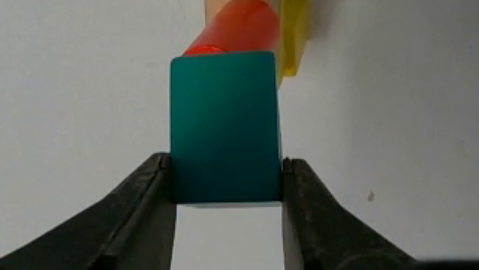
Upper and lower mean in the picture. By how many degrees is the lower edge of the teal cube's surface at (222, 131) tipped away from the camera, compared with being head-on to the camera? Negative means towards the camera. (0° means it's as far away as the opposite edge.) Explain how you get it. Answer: Normal (right, down, forward): x=-0.15, y=-0.01, z=-0.99
Result: -1
